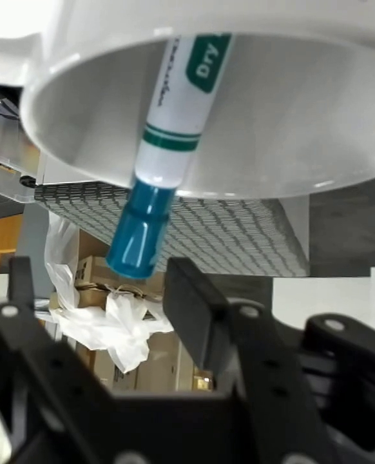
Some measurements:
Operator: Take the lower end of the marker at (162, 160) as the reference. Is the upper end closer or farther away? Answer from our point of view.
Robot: closer
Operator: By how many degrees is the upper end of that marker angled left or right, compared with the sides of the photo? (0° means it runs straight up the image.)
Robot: 17° right
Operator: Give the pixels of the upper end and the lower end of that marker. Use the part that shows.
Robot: (201, 29) and (127, 276)
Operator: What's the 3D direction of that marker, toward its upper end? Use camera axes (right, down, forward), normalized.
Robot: (0.28, -0.84, -0.46)
